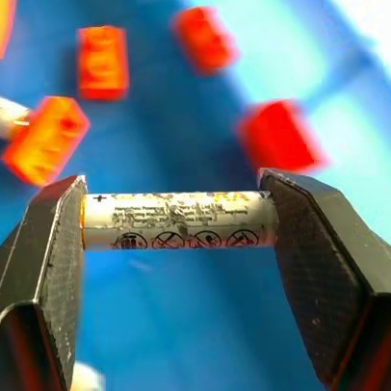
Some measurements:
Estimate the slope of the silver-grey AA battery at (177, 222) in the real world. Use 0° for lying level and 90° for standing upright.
6 deg
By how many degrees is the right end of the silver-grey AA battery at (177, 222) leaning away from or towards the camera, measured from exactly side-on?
9 deg away from the camera
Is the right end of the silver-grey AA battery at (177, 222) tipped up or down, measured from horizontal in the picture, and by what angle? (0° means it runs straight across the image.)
3 deg up
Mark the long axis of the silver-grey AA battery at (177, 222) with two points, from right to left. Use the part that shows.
(277, 217) and (82, 226)
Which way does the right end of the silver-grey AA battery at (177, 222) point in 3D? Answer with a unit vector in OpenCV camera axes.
(0.98, -0.05, 0.19)
